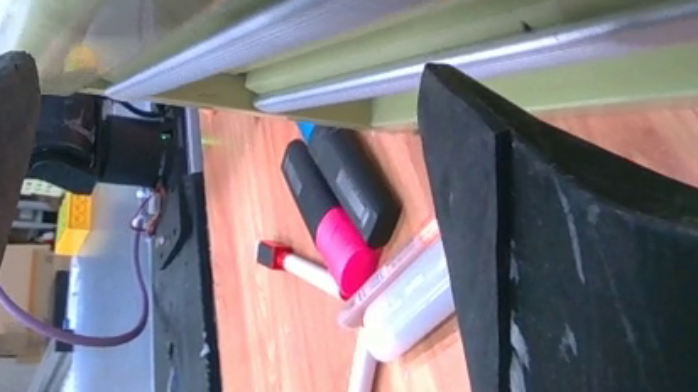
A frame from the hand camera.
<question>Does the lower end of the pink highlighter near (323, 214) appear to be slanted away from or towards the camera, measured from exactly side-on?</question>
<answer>Towards</answer>
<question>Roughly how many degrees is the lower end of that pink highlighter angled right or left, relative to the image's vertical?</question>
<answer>29° right</answer>
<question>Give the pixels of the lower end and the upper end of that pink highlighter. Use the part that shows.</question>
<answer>(364, 288) and (285, 145)</answer>
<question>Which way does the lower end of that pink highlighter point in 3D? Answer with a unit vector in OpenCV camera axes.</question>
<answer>[0.36, 0.57, -0.74]</answer>
